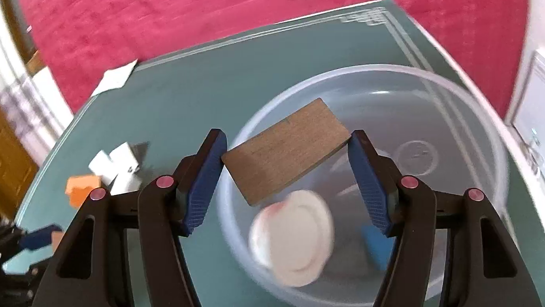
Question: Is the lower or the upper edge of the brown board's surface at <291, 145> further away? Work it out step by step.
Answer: Normal (right, down, forward): [-0.08, -0.31, -0.95]
Result: the upper edge

